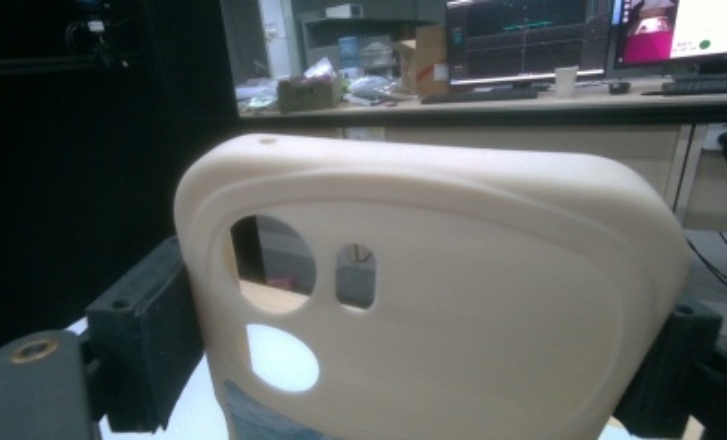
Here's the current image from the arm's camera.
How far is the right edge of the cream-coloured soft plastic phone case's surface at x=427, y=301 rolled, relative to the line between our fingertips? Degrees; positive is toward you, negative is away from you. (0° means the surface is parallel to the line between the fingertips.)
15
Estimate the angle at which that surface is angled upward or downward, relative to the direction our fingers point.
down by 3 degrees
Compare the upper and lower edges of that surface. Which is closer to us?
upper
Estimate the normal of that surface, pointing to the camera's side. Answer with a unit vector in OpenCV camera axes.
[-0.19, 0.34, -0.92]
